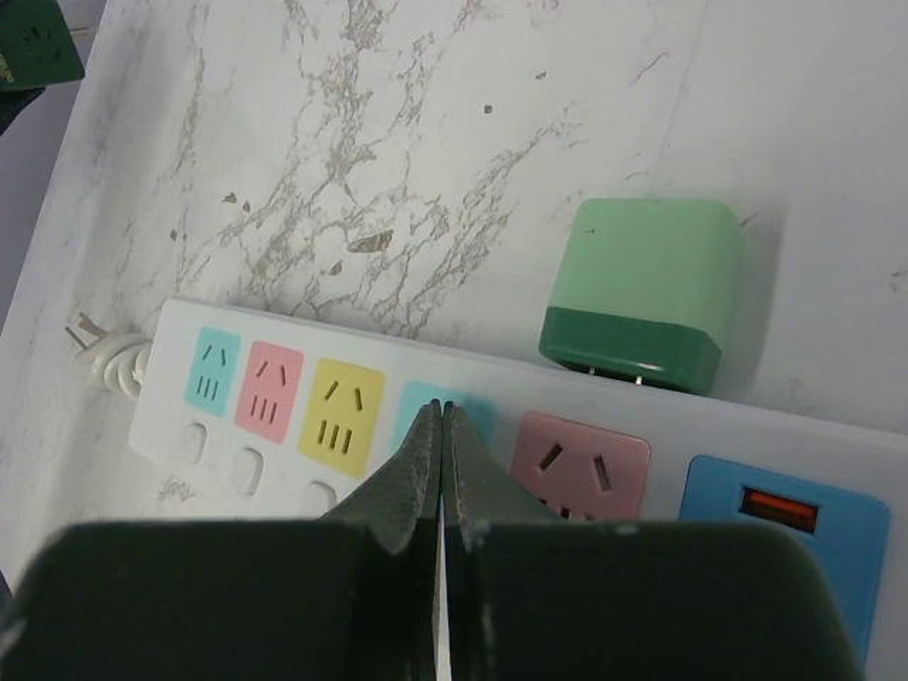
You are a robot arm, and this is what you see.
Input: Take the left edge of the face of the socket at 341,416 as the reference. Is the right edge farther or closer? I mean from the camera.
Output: Closer
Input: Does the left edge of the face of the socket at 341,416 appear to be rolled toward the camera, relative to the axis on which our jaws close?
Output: No
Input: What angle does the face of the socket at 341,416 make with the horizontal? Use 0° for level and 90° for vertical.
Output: 0 degrees
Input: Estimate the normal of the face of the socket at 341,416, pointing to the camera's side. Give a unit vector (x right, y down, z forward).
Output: x=-0.59, y=-0.19, z=-0.79
